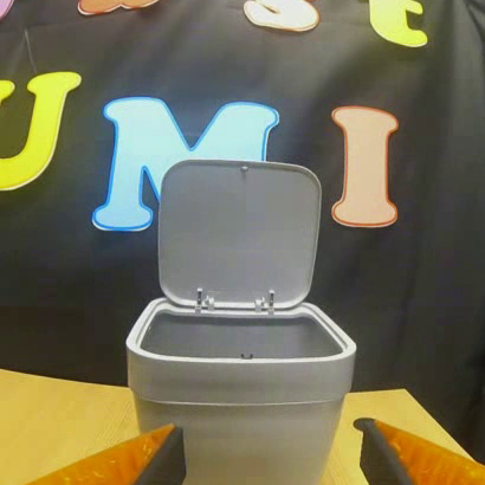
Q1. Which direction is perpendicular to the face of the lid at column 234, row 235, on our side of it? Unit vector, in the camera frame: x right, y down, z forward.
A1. [0.19, 0.19, -0.96]

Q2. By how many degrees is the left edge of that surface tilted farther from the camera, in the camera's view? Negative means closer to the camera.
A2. -10

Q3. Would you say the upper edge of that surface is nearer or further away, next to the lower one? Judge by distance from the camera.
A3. Nearer

